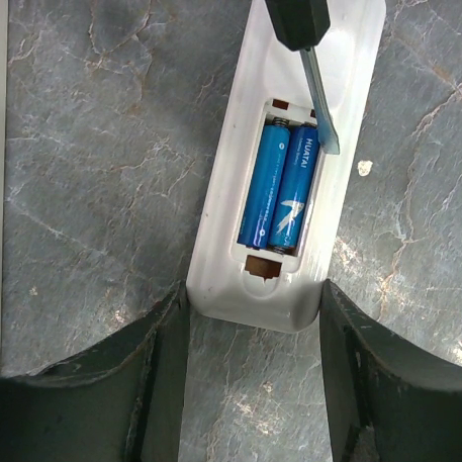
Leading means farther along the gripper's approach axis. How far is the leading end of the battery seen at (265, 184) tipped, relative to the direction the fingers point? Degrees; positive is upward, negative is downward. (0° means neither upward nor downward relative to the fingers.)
41
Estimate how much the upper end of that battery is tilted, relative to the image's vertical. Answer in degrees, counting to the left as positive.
-12
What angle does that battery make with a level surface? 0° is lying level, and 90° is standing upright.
0°
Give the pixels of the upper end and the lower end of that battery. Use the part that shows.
(279, 118) and (251, 247)
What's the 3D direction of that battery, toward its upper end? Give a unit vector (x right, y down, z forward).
x=0.21, y=-0.98, z=0.01
